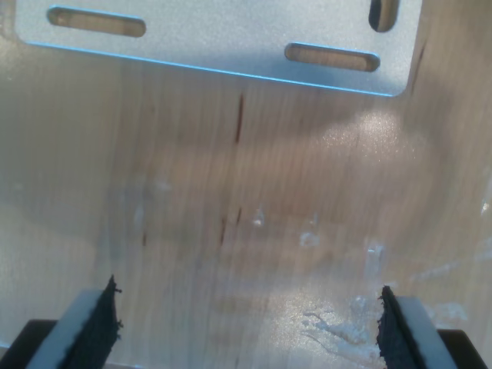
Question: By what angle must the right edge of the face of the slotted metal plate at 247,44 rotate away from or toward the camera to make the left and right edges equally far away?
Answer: Turn it toward the camera by 1°

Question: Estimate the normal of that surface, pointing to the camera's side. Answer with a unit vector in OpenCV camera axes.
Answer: x=0.01, y=0.21, z=-0.98

